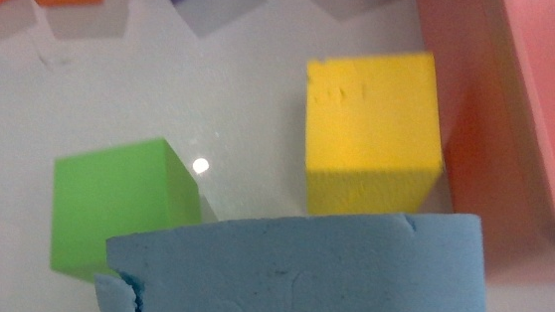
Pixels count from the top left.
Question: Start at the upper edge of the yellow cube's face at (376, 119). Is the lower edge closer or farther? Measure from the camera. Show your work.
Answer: Normal (right, down, forward): x=-0.10, y=-0.47, z=-0.88
Result: Closer

